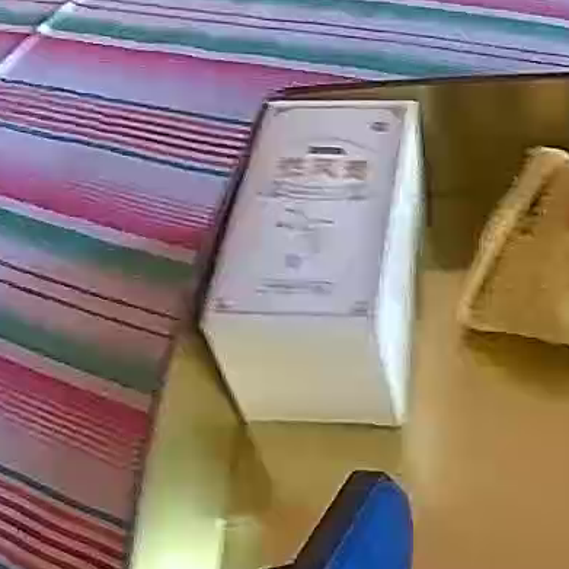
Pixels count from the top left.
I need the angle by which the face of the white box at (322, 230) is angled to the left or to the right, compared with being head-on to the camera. Left by 13 degrees.
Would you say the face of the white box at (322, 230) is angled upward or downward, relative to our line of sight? Up.
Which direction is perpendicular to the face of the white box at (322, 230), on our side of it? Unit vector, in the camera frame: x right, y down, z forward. [-0.20, -0.64, -0.74]
